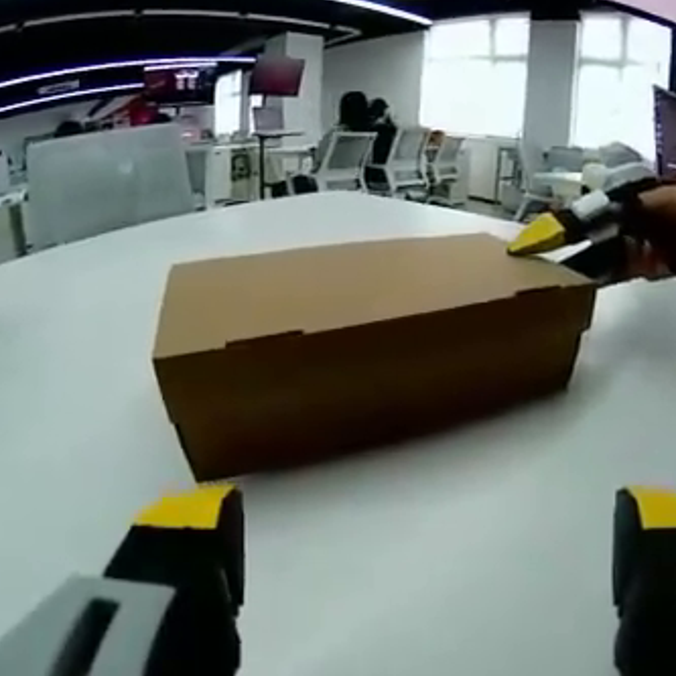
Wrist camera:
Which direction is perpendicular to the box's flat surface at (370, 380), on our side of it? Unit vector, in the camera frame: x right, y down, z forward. (0.29, 0.48, -0.83)
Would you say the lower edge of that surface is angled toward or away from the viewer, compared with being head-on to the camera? away
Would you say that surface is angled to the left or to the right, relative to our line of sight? right
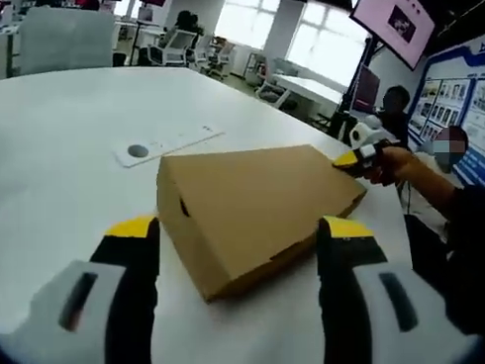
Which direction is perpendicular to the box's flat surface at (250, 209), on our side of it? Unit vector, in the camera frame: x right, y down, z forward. (0.32, -0.74, -0.59)
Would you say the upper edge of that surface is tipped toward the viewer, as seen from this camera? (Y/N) N
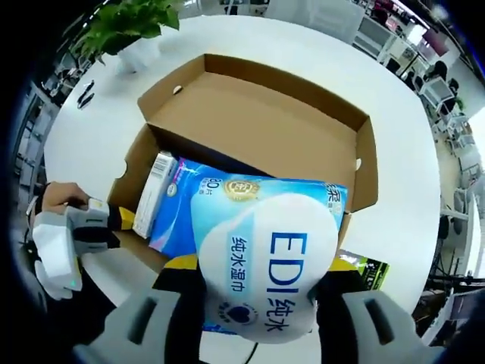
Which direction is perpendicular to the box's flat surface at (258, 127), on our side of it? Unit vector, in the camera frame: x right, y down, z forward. (0.04, -0.36, -0.93)
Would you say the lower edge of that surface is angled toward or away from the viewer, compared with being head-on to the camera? toward
